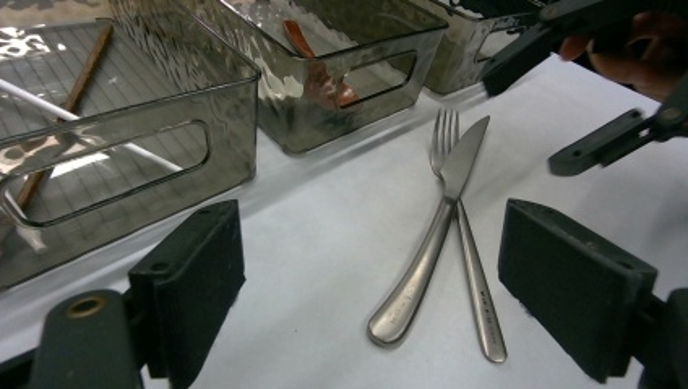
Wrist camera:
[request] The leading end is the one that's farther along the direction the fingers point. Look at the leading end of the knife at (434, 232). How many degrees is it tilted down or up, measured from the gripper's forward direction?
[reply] 28 degrees up.
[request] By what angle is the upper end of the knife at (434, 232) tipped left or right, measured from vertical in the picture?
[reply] 21 degrees right.
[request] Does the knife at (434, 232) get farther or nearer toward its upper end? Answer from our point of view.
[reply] Farther.
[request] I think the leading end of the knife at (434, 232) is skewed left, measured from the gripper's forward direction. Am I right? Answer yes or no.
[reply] No.
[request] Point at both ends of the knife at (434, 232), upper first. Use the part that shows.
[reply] (479, 114) and (387, 350)
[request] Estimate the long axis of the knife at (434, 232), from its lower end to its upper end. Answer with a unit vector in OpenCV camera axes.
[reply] (0.44, -0.64, 0.63)
